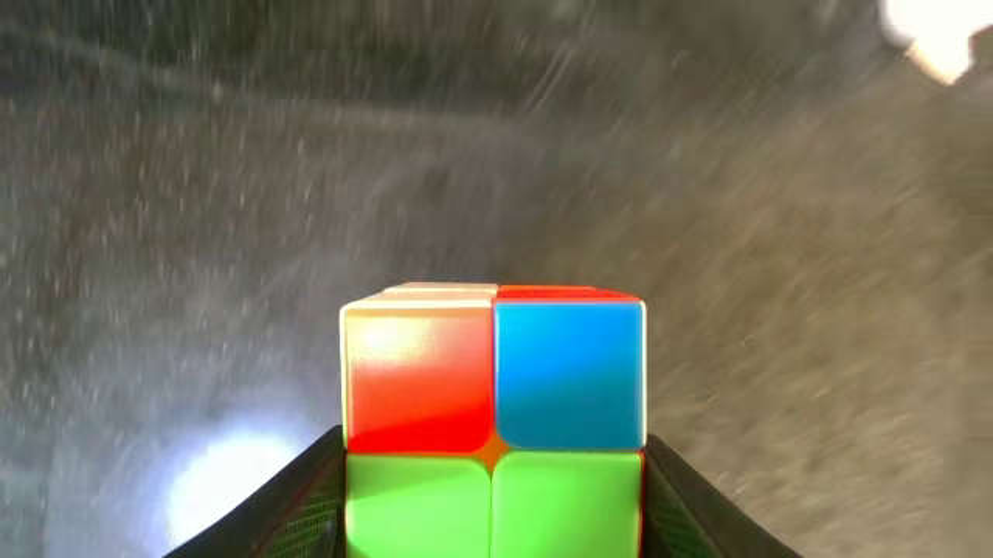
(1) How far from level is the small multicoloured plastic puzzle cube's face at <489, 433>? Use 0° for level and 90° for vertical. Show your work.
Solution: Normal (right, down, forward): (-0.01, -0.06, -1.00)
Up: (0.05, -0.06, -1.00)
Result: 4 deg
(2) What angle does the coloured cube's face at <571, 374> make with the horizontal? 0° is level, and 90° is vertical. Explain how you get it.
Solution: Normal (right, down, forward): (0.01, -0.01, -1.00)
Up: (0.05, -0.06, -1.00)
Result: 4 deg
